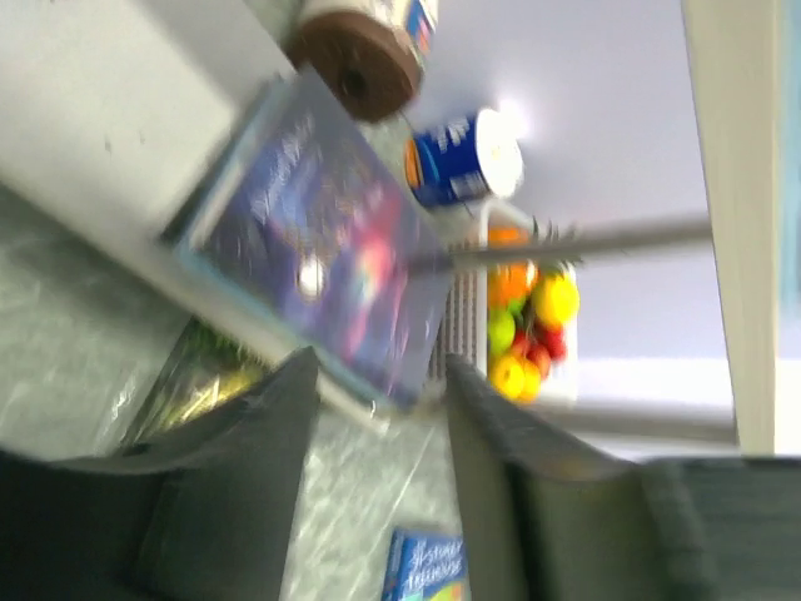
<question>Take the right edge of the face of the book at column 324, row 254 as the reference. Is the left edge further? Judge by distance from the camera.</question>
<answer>No</answer>
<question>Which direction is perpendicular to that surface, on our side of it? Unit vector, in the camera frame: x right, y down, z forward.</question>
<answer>[0.81, -0.05, -0.59]</answer>
